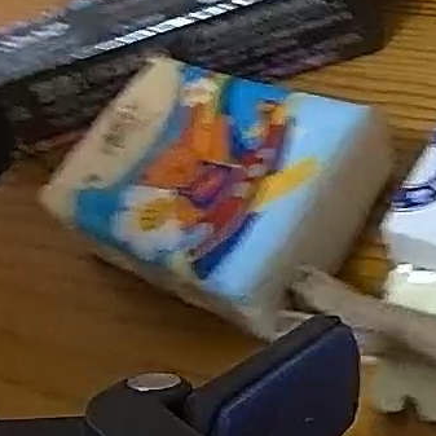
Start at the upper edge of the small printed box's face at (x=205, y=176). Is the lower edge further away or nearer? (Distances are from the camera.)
Nearer
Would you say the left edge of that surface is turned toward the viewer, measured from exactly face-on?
No
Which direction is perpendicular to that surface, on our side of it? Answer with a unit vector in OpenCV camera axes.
(-0.41, -0.58, -0.70)
